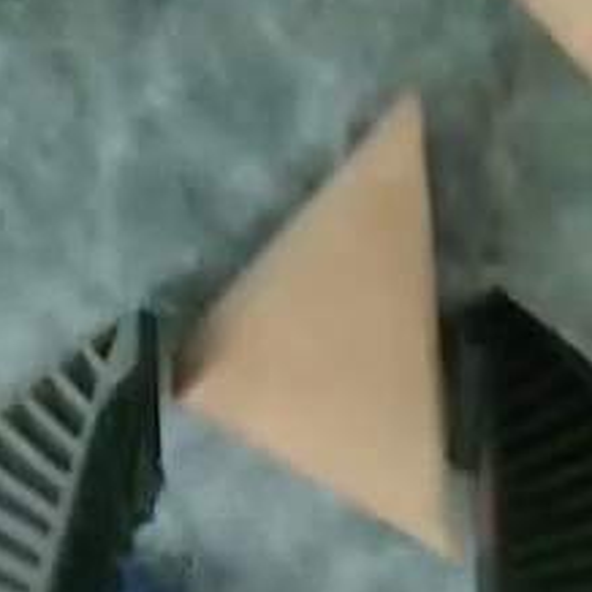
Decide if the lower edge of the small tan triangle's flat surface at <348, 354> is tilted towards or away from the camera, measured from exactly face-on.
Away
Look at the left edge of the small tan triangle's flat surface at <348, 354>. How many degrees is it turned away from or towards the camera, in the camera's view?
Towards by 6°
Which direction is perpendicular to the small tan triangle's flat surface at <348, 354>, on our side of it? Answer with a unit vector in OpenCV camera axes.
[0.05, 0.47, -0.88]
